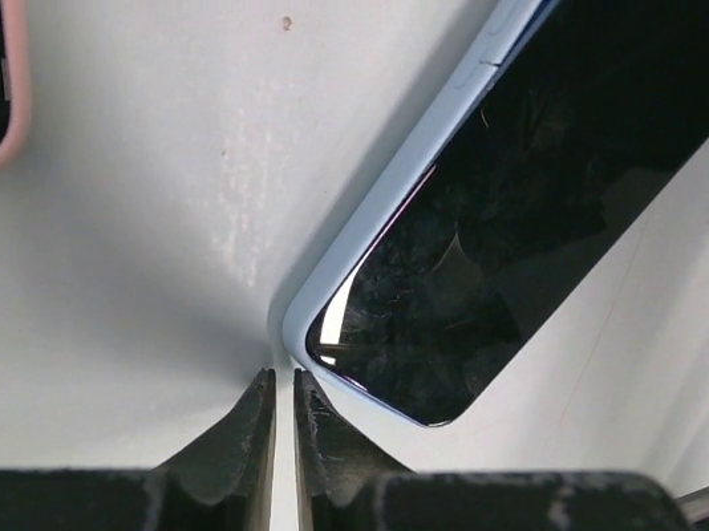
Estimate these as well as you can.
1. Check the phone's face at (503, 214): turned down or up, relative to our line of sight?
Down
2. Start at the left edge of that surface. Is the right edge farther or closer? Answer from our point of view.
Farther
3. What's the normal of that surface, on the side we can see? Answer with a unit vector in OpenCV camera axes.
(0.46, 0.36, -0.81)
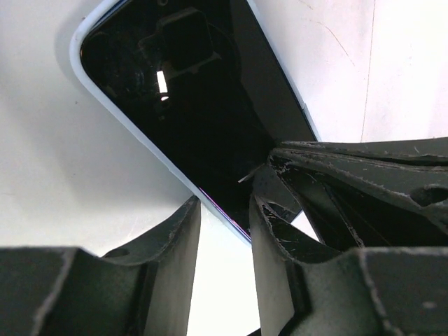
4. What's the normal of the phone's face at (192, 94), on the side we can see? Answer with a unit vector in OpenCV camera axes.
(0.44, 0.34, -0.83)
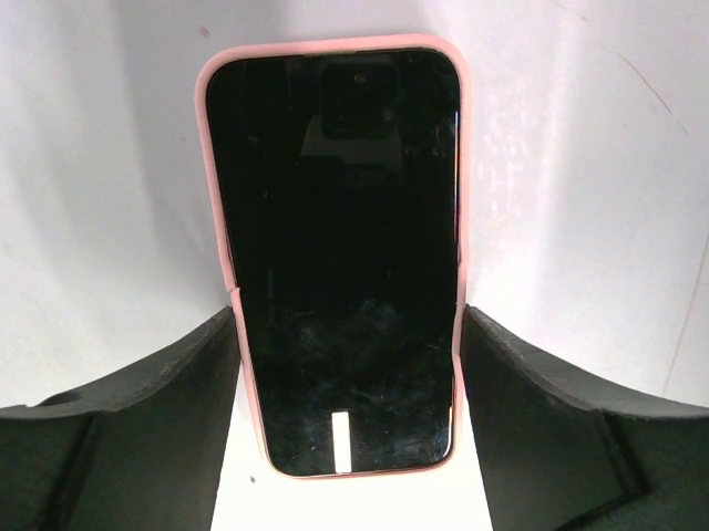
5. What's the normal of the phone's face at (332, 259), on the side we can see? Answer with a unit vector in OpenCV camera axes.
(0.03, 0.34, -0.94)
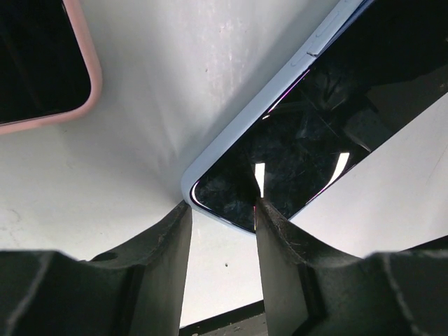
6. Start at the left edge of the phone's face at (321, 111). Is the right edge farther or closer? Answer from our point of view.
Farther
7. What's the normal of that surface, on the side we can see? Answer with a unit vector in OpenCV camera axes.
(0.26, 0.57, -0.78)
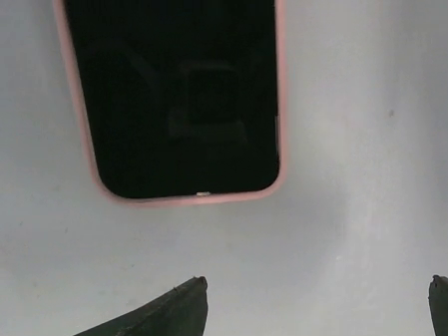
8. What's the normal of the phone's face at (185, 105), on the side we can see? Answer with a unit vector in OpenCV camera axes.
(0.03, 0.16, -0.99)
